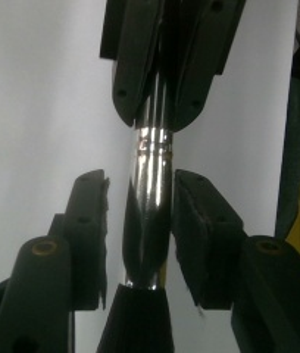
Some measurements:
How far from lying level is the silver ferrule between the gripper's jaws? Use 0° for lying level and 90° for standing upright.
9°
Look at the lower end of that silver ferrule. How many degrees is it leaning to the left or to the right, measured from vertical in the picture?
Left by 4°
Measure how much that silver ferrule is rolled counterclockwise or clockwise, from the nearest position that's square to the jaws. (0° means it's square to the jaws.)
CW by 5°
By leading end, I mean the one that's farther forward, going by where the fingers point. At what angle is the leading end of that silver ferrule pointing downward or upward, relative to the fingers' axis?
Up by 68°
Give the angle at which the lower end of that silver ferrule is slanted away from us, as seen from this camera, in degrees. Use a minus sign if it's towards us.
-4
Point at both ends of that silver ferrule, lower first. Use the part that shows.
(x=143, y=288) and (x=158, y=74)
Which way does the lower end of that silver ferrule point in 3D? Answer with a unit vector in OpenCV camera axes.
x=-0.07, y=0.99, z=-0.08
